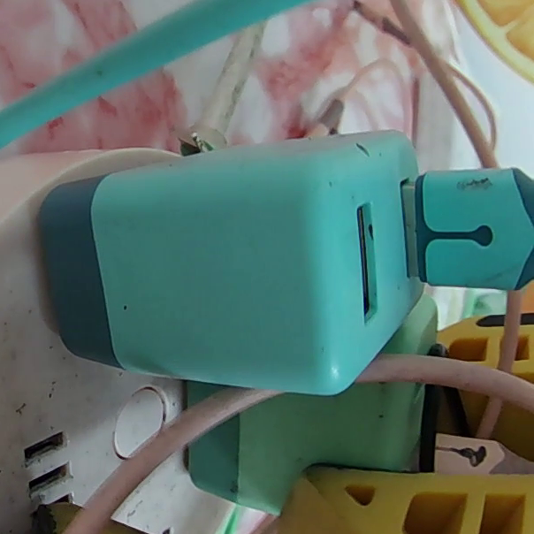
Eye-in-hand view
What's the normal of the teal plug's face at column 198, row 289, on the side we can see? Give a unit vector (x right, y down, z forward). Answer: (-0.44, 0.23, -0.87)
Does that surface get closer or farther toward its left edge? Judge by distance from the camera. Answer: farther
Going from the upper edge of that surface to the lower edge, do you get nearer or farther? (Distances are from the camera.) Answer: farther
